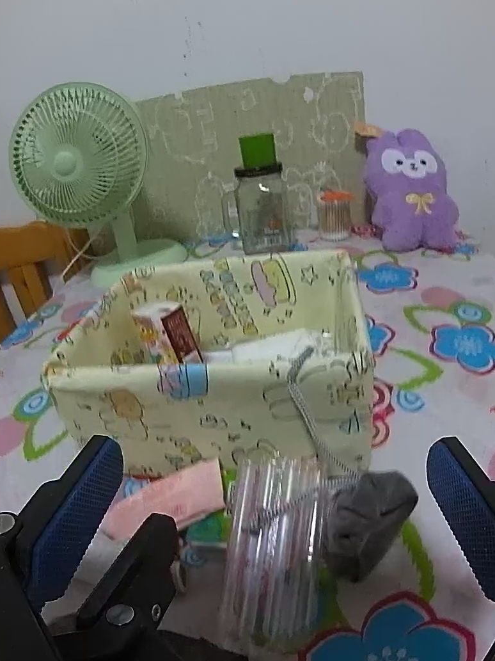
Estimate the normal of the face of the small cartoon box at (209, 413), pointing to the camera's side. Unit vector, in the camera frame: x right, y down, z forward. x=-0.10, y=0.55, z=-0.83
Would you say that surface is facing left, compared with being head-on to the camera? yes
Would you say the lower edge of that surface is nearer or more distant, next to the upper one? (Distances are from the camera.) more distant
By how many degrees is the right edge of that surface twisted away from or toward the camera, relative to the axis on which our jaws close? toward by 3°
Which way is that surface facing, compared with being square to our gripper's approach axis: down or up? down
